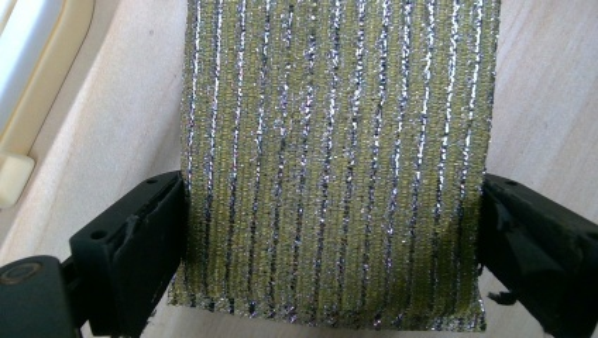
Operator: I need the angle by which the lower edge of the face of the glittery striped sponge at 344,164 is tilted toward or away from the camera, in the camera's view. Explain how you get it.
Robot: Normal (right, down, forward): (-0.04, 0.06, -1.00)
Result: away by 2 degrees
